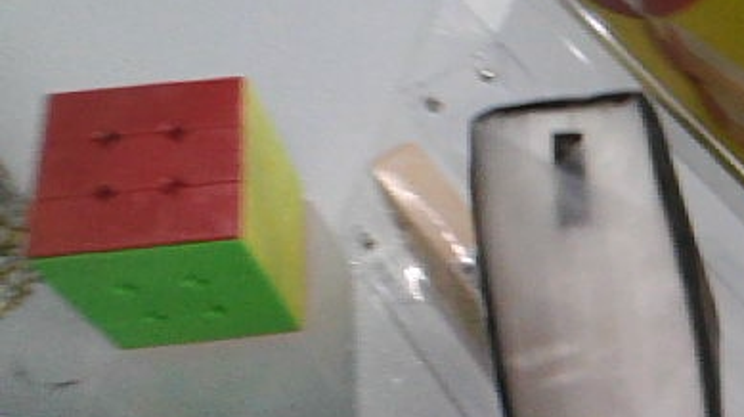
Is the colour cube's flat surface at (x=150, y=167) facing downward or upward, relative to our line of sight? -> Upward
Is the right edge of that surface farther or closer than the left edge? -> Closer
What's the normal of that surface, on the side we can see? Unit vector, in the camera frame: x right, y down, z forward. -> x=-0.19, y=-0.55, z=-0.81
